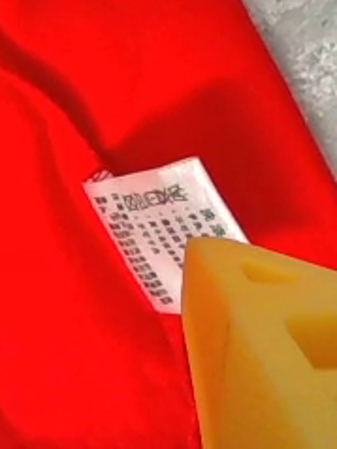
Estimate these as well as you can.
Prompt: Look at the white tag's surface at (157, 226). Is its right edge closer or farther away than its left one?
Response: closer

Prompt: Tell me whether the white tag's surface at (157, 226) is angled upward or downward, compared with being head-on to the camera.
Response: down

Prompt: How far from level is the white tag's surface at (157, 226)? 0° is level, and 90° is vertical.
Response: 28°

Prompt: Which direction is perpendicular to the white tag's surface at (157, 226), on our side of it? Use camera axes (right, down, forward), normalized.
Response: x=-0.52, y=0.55, z=-0.65

